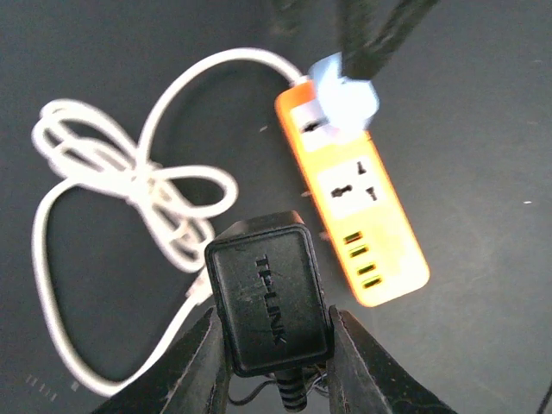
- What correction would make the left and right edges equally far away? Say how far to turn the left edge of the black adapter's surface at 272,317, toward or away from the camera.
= Turn it toward the camera by 2 degrees
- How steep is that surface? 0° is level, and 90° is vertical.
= 6 degrees
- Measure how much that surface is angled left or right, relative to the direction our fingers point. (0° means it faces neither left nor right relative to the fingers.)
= 0 degrees
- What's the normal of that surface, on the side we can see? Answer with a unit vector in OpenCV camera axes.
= (-0.02, -0.05, -1.00)
